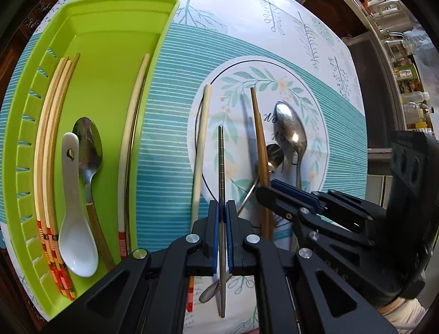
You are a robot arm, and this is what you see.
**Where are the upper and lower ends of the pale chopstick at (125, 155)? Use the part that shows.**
(148, 53) and (126, 259)

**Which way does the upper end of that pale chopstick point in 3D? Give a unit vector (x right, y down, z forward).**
[0.10, -1.00, 0.00]

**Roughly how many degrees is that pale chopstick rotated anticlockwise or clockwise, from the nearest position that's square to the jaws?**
Clockwise by 6°.

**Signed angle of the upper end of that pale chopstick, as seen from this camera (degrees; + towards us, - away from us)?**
-1

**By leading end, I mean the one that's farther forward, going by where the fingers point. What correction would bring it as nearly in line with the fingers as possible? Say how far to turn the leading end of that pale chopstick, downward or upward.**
Turn it down by 74°.

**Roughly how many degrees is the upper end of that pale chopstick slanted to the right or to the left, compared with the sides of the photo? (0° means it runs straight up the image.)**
Right by 6°.

